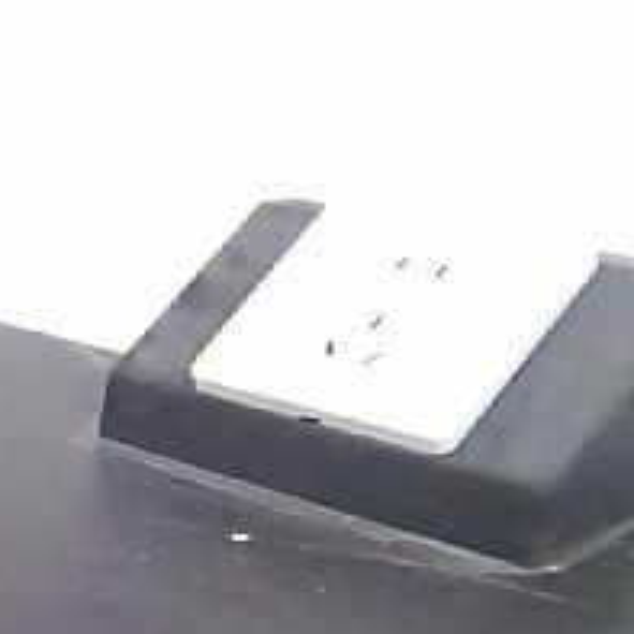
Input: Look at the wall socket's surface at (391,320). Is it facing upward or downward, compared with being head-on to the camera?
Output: upward
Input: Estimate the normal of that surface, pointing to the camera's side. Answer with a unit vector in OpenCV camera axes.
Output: (-0.12, -0.73, -0.67)
